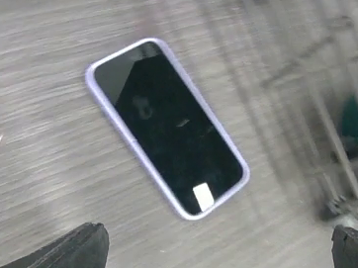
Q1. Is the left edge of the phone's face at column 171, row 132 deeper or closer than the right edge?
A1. Closer.

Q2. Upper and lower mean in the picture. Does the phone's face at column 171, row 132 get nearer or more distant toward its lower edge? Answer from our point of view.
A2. Nearer.

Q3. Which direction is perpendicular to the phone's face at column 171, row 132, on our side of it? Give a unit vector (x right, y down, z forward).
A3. [0.30, -0.27, -0.91]

